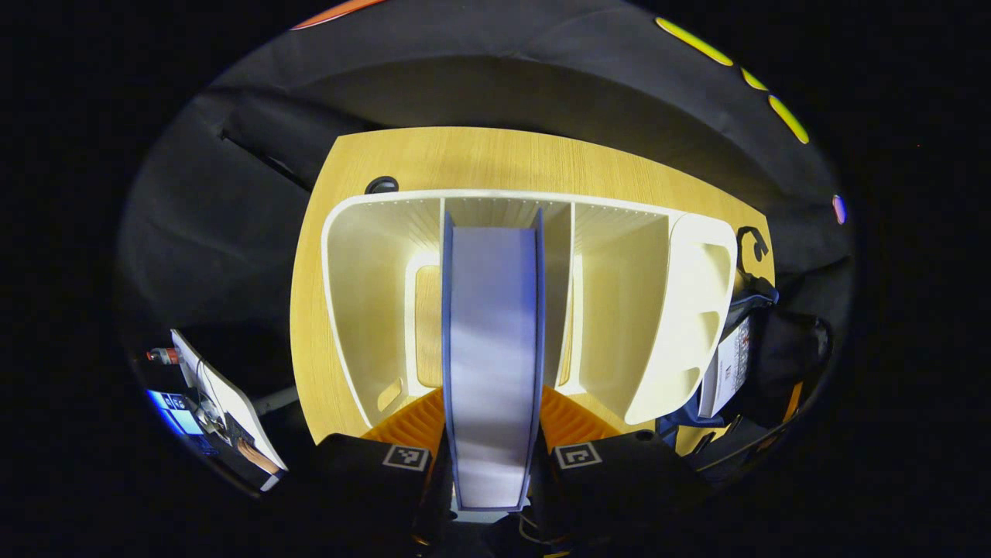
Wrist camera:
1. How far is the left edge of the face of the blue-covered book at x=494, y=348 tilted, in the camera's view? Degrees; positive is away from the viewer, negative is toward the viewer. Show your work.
Normal (right, down, forward): (0.01, -0.14, -0.99)
Result: 0
